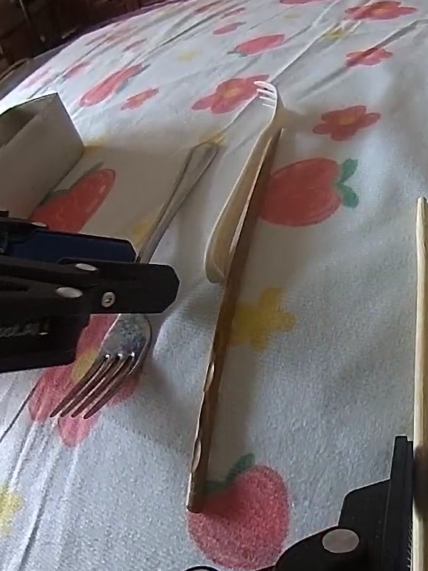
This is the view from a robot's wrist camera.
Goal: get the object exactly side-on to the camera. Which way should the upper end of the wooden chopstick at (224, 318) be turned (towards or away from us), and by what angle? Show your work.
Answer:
Ends: upper (276, 129); lower (197, 512)
Axis, lower to upper (right, down, forward): [0.20, -0.77, 0.60]
Result: Turn it 41° towards us
